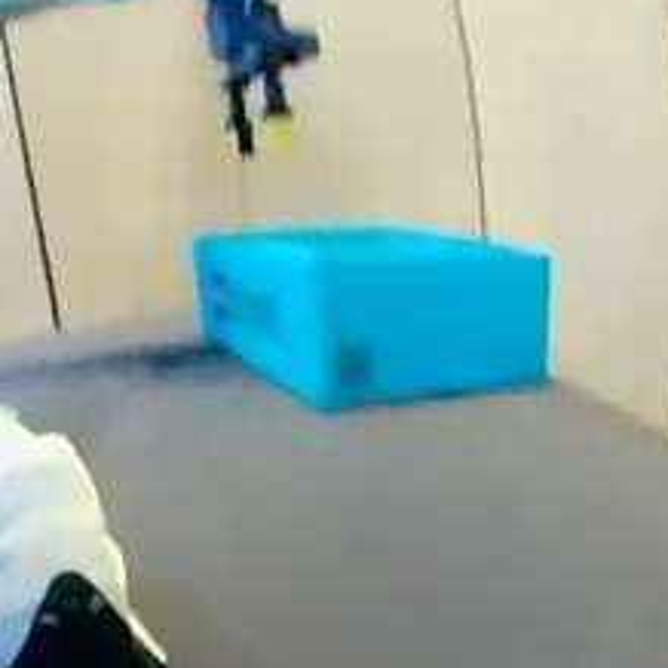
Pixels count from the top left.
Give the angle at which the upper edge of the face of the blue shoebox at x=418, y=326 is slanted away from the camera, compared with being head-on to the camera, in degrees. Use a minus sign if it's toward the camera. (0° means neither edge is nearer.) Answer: -14
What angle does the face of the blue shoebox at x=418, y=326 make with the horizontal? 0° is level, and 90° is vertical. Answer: 89 degrees.
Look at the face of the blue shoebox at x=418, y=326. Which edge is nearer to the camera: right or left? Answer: Left.
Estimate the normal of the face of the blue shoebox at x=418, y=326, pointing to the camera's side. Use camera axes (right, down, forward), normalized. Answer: x=0.47, y=0.21, z=-0.86
